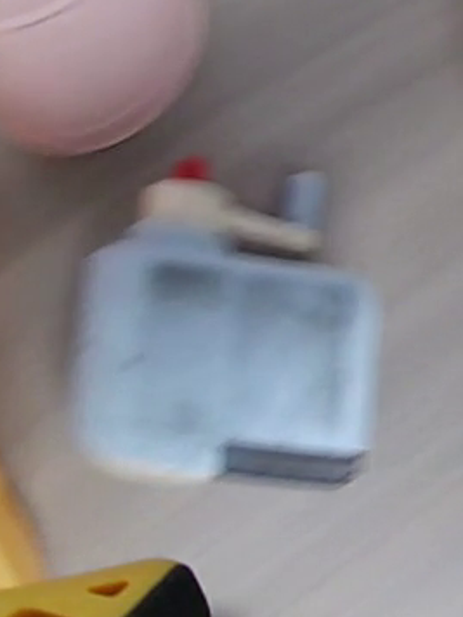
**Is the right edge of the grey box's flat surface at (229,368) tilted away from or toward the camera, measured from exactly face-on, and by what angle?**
3° toward.

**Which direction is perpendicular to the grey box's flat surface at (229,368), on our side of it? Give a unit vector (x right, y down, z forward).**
(-0.05, -0.08, -1.00)

